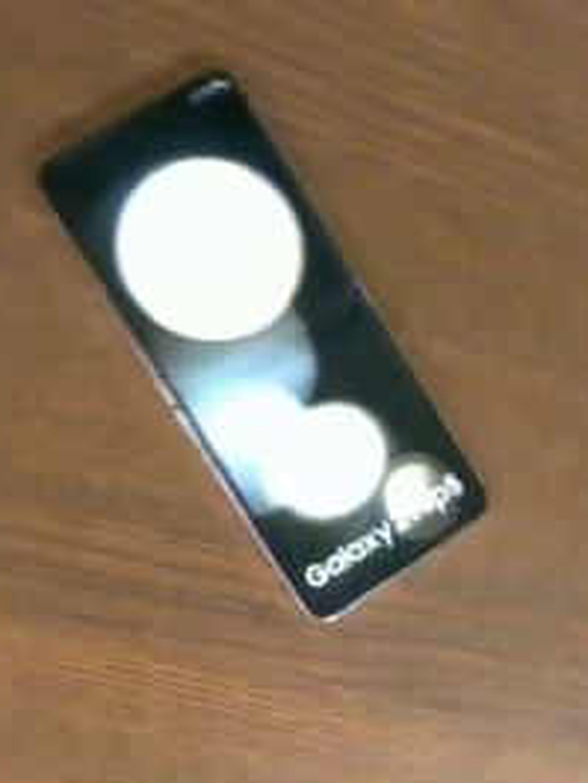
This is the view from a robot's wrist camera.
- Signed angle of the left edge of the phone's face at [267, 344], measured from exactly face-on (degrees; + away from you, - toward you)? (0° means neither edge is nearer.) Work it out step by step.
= Normal (right, down, forward): [0.14, -0.12, -0.98]
Result: -7
